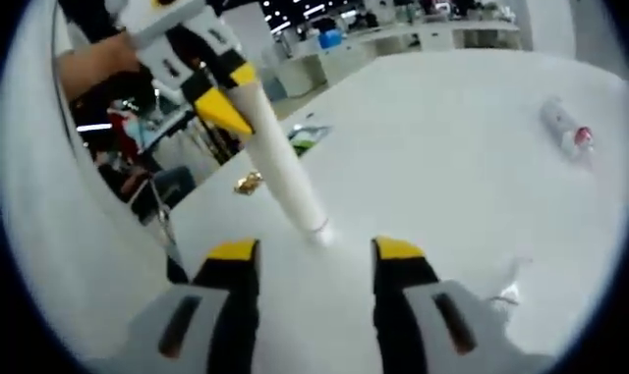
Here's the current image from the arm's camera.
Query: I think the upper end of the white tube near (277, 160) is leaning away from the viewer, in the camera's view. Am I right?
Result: No.
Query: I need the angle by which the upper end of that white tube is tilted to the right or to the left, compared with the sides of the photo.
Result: 26 degrees left.
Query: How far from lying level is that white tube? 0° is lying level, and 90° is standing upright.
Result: 85 degrees.
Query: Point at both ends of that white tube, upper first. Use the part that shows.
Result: (244, 84) and (315, 234)
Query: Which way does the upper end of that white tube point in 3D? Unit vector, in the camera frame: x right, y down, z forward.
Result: (-0.33, -0.77, -0.55)
